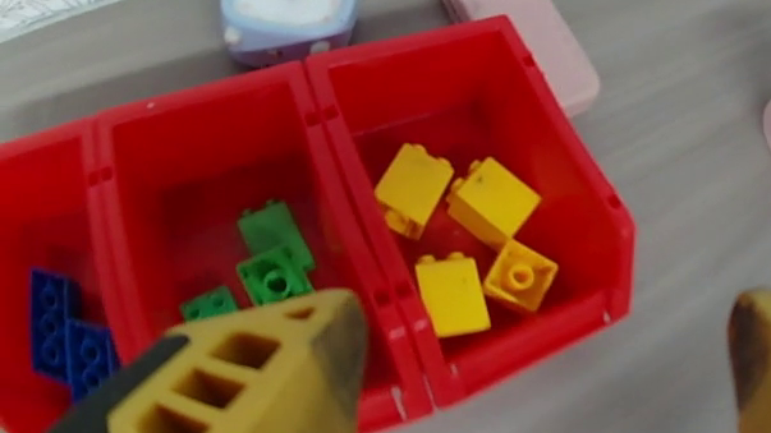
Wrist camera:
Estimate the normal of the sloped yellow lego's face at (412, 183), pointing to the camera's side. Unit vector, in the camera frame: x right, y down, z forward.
(0.11, -0.31, -0.94)
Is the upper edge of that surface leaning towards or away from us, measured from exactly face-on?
Away.
